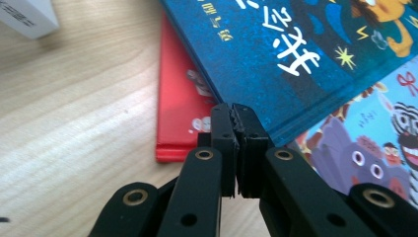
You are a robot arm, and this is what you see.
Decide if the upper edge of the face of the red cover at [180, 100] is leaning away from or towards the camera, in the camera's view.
Away
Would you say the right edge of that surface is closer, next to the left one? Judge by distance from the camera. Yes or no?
No
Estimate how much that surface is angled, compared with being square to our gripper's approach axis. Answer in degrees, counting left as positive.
-19
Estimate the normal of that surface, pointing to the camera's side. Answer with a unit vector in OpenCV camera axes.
(0.27, -0.29, -0.92)
